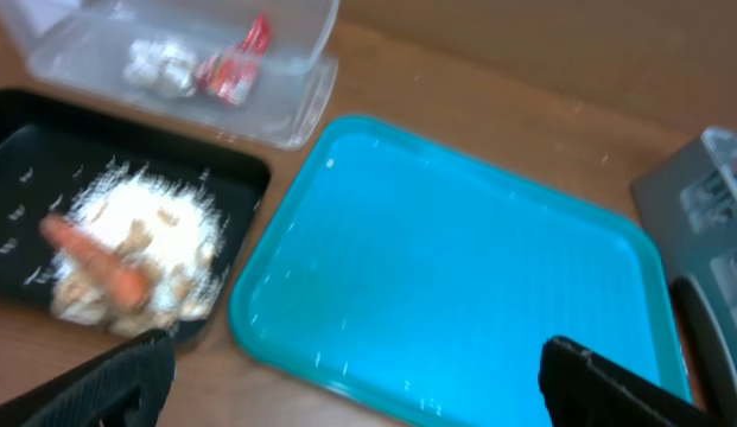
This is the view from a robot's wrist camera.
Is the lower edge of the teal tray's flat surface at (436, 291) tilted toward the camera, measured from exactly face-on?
Yes
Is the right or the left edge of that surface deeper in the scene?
Right
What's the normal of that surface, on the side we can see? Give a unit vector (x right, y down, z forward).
x=0.24, y=-0.57, z=-0.79
